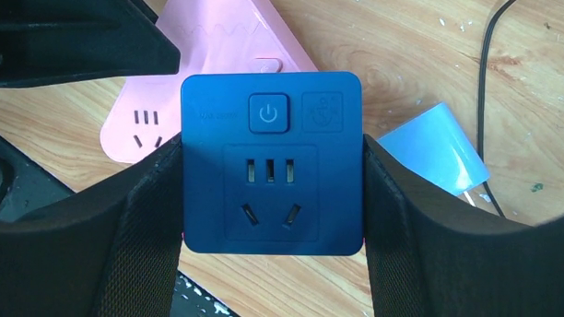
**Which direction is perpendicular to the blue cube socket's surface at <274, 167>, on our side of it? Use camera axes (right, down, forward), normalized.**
[-0.10, 0.19, -0.98]

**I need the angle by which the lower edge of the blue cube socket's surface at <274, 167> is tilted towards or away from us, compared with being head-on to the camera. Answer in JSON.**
{"direction": "away", "degrees": 12}

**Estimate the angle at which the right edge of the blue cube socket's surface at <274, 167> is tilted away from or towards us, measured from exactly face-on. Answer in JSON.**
{"direction": "towards", "degrees": 7}

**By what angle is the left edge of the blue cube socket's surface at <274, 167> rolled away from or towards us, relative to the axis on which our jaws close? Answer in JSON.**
{"direction": "away", "degrees": 4}

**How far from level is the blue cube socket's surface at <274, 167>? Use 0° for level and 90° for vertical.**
11°.

